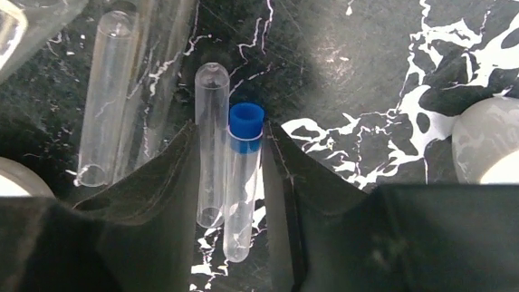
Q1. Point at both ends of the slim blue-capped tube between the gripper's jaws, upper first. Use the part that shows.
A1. (247,103) and (234,261)

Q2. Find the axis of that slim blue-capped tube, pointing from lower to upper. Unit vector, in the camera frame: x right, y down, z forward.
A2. (0.08, -0.73, -0.68)

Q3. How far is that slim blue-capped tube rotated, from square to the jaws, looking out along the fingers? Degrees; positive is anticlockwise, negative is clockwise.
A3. -3

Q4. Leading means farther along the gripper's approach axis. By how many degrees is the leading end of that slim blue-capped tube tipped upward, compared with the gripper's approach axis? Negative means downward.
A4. 73

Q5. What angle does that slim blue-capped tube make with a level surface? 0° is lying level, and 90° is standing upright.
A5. 4 deg

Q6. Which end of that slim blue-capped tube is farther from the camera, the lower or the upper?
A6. lower

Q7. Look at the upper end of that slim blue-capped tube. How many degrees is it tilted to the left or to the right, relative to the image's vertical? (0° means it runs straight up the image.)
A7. right by 5 deg

